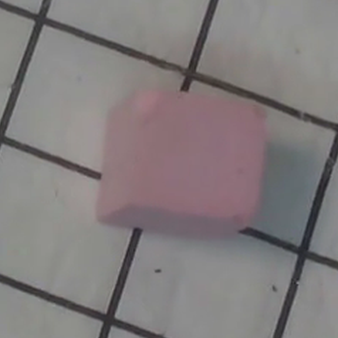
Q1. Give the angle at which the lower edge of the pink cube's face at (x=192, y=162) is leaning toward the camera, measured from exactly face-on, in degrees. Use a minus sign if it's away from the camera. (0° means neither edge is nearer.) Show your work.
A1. Normal (right, down, forward): (0.30, -0.18, -0.94)
Result: 11

